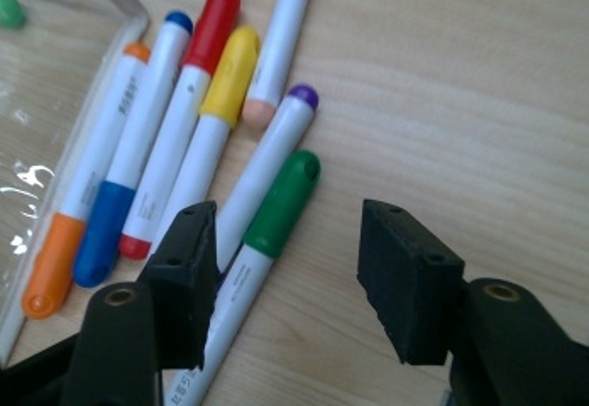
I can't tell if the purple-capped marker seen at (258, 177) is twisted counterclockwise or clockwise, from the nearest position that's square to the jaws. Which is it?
Clockwise.
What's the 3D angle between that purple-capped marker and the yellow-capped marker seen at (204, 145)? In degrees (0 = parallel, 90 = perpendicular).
7 degrees.
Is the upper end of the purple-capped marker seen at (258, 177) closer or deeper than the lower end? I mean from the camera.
Deeper.
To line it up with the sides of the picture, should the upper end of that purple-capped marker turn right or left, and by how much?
Turn it left by 29 degrees.
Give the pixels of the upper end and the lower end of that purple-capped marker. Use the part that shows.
(309, 86) and (209, 266)
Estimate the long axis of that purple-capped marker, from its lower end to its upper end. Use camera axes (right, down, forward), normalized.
x=0.47, y=-0.87, z=0.15
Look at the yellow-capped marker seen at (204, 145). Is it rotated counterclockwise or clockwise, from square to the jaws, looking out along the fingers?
Clockwise.
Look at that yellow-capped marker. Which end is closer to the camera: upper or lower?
Lower.
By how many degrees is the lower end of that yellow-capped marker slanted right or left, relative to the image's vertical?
Left by 23 degrees.
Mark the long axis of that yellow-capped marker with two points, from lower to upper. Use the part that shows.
(157, 255) and (254, 29)
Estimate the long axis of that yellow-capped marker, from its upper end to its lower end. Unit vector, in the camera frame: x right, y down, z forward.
x=-0.36, y=0.92, z=-0.13
